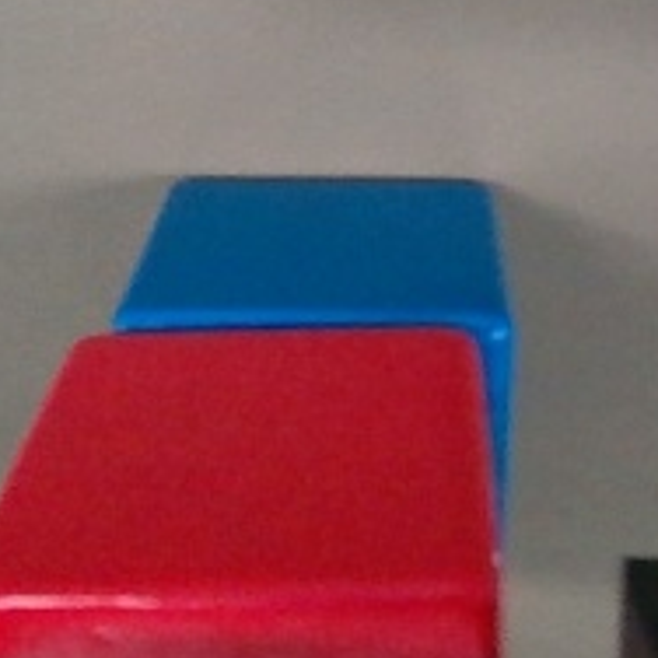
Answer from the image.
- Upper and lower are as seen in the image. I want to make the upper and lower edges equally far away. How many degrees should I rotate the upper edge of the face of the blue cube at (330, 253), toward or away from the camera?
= turn it toward the camera by 65 degrees
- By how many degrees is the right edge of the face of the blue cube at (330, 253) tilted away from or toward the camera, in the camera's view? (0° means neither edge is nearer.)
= toward by 2 degrees
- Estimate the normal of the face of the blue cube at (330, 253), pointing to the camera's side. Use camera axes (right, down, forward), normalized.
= (-0.02, -0.88, -0.47)
